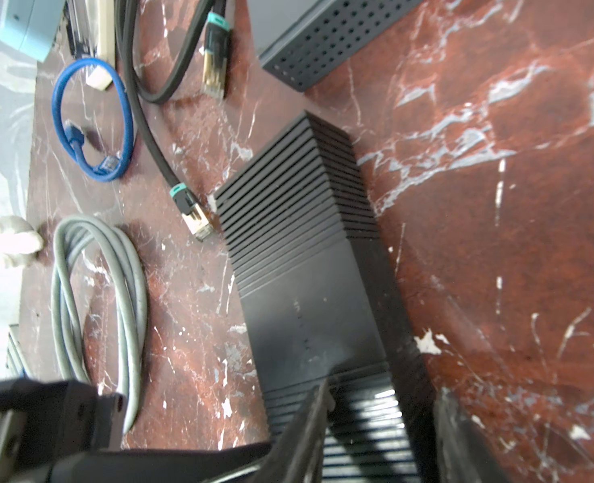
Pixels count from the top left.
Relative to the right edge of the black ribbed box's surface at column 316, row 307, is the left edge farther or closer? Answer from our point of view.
farther
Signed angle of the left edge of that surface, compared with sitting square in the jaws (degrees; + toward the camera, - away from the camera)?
-28
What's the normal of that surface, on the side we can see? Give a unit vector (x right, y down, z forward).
(-0.69, -0.02, -0.72)
